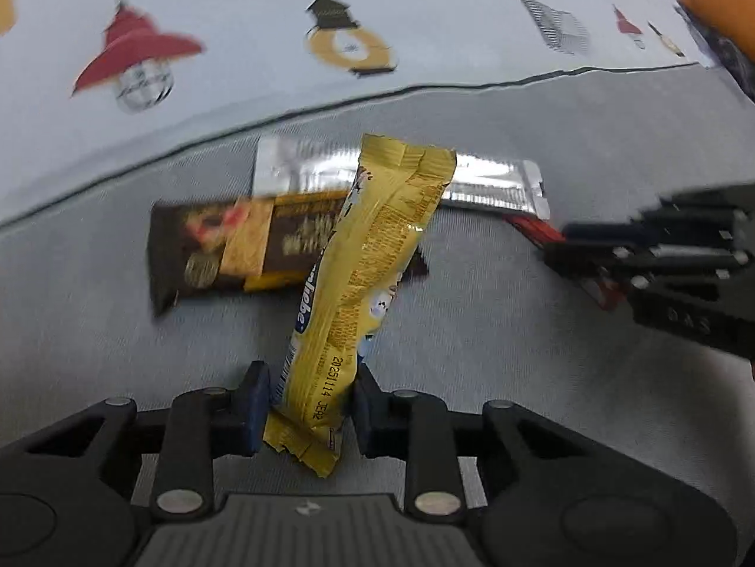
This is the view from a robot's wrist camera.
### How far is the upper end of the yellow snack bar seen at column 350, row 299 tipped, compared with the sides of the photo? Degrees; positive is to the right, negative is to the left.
22

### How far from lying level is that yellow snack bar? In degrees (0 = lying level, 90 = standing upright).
33°

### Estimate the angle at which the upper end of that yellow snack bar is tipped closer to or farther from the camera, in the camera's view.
closer to the camera by 5°

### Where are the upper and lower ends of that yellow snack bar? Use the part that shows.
column 414, row 134 and column 281, row 461

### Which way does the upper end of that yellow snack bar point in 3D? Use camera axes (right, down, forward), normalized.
(0.38, -0.93, -0.01)

